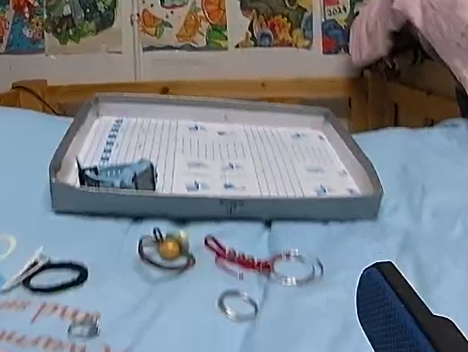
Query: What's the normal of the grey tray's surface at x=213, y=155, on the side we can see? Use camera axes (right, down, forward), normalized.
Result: [0.10, -0.85, -0.51]
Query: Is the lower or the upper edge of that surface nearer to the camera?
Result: the lower edge
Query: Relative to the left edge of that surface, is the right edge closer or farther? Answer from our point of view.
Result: farther
